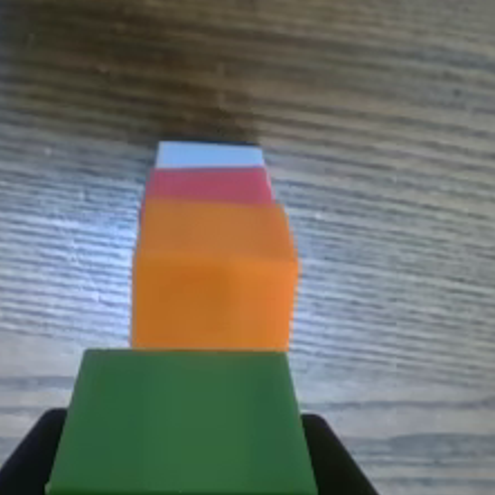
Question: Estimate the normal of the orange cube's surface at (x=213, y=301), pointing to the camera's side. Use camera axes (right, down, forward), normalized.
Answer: (0.01, 0.25, -0.97)

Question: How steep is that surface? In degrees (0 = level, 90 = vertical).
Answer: 8°.

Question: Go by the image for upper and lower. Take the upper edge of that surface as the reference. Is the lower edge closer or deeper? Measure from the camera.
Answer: Deeper.

